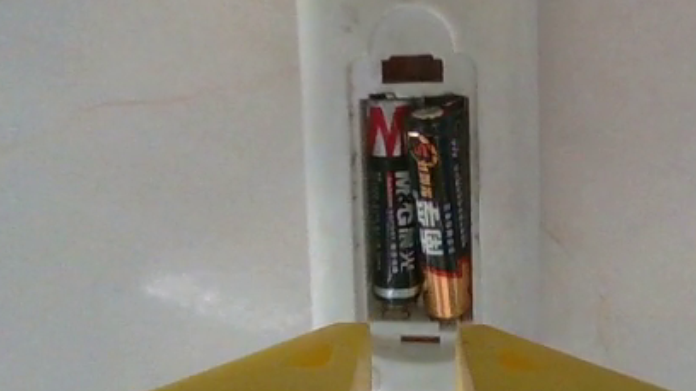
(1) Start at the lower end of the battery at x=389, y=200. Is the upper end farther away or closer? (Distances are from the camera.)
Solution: closer
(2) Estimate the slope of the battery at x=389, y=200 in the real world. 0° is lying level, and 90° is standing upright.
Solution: 1 deg
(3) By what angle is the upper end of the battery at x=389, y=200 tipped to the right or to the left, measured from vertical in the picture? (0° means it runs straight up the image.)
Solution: 5 deg to the left
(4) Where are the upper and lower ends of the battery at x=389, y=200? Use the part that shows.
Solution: x=380, y=96 and x=399, y=306
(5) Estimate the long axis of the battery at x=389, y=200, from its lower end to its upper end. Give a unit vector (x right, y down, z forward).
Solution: x=-0.10, y=-0.97, z=-0.24
